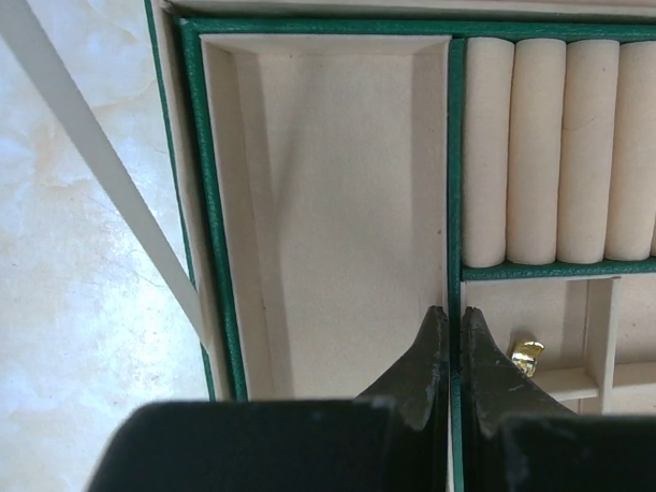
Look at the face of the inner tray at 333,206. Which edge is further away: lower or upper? lower
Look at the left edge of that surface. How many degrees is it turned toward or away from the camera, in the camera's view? away by 6 degrees
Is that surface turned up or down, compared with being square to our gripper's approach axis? up
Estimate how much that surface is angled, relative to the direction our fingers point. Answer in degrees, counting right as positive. 11
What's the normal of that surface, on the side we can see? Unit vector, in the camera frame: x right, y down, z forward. (-0.11, 0.23, -0.97)
